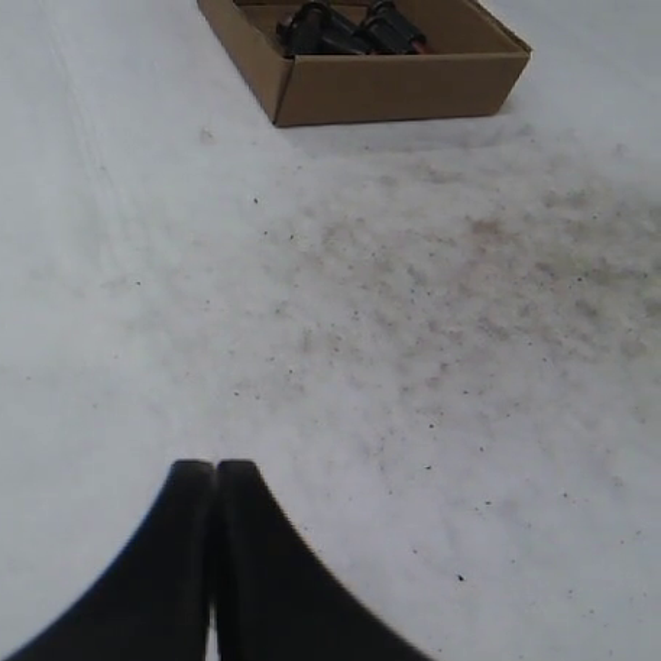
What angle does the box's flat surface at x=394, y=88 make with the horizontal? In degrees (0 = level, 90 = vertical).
87 degrees
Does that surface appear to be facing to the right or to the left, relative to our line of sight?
right
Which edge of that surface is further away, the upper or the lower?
lower
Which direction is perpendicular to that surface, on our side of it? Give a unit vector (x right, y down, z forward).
(0.40, 0.77, -0.50)
